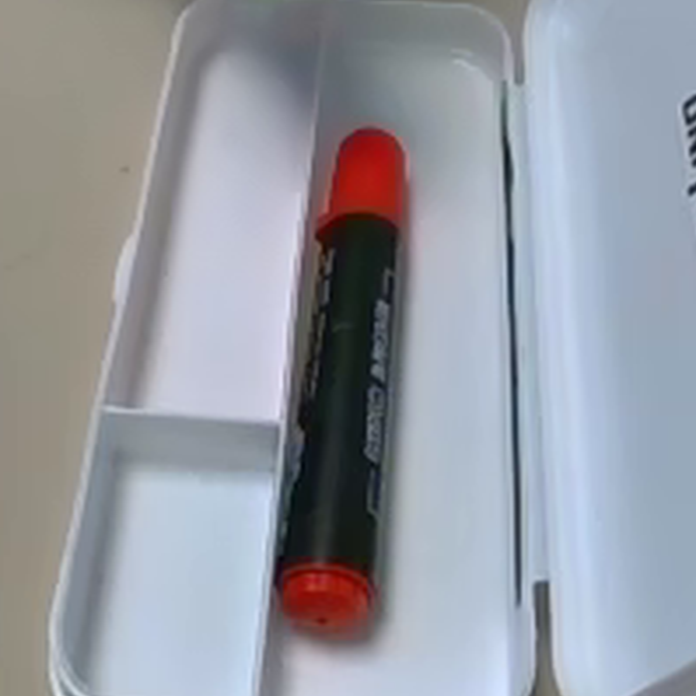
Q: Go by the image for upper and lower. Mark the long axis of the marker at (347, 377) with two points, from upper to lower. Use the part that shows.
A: (372, 130) and (322, 632)
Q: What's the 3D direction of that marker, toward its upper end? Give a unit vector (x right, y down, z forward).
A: (0.08, -0.79, 0.61)
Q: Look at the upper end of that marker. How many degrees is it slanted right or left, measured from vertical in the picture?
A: Right by 6 deg.
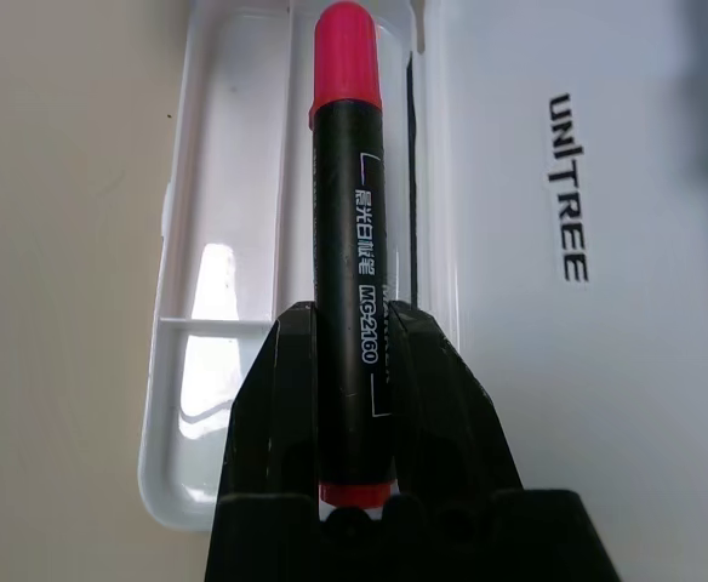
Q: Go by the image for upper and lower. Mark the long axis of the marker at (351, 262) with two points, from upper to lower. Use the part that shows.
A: (341, 2) and (360, 508)
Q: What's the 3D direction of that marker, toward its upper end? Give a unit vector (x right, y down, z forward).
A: (-0.04, -0.98, 0.18)
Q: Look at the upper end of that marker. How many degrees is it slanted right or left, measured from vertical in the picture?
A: Left by 2 deg.
